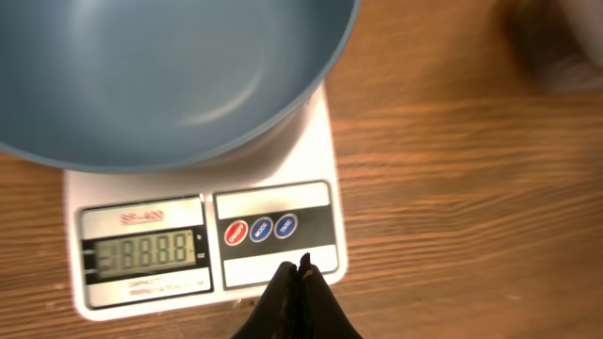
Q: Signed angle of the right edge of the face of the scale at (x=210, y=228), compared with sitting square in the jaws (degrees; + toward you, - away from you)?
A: -7
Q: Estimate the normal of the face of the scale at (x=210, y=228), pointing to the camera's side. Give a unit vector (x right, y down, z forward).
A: x=0.11, y=-0.07, z=-0.99
